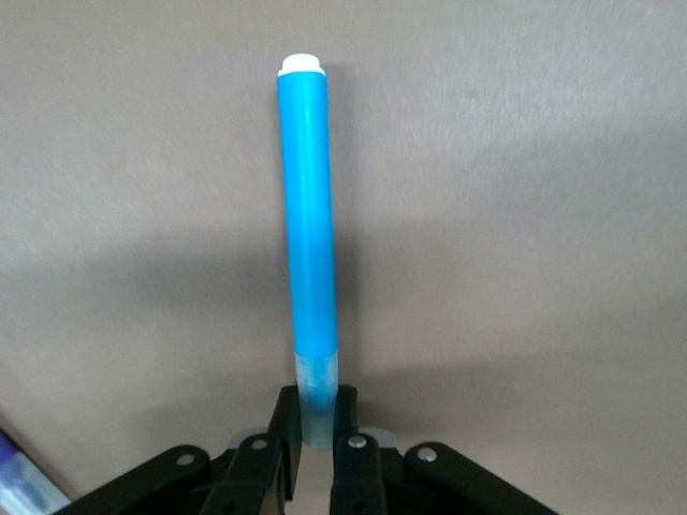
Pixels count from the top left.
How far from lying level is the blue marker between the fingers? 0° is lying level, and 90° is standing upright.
5°.

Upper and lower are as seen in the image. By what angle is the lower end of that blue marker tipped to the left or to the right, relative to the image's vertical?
Right by 3°.

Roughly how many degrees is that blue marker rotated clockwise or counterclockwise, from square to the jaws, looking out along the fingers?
CCW by 1°.

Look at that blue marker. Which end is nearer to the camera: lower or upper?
Upper.

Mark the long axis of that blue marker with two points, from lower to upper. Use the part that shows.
(320, 449) and (301, 54)

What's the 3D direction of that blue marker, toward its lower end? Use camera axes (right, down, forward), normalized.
[0.03, 0.97, 0.25]

